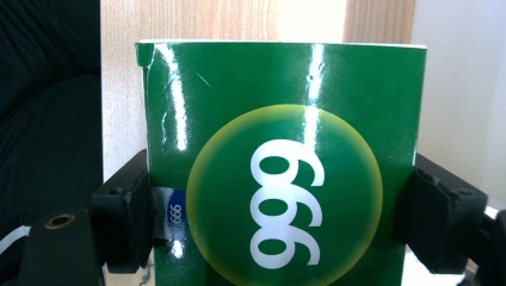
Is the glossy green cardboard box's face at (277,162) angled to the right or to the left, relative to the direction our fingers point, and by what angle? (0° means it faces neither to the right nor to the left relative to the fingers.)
To the right by 1°
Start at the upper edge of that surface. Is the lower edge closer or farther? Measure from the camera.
Farther
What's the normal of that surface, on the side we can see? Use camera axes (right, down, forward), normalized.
[0.02, 0.18, -0.98]
